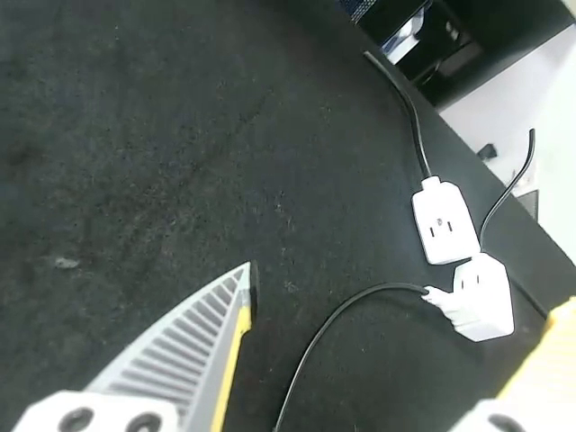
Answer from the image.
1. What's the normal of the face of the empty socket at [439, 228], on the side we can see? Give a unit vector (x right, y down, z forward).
x=-0.47, y=-0.19, z=-0.86
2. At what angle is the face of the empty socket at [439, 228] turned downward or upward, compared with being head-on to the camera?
10° upward
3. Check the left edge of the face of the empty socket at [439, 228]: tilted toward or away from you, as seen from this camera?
Away from me
